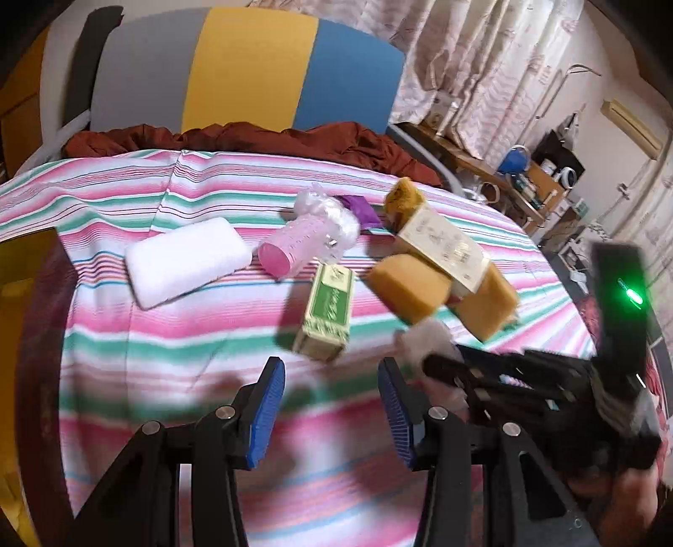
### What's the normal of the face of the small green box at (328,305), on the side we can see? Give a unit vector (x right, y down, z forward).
x=0.34, y=-0.66, z=-0.67

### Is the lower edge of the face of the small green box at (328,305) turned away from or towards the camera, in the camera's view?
towards the camera

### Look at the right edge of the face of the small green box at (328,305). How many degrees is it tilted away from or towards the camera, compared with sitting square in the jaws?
18 deg away from the camera

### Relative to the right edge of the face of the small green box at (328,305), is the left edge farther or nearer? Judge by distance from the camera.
nearer

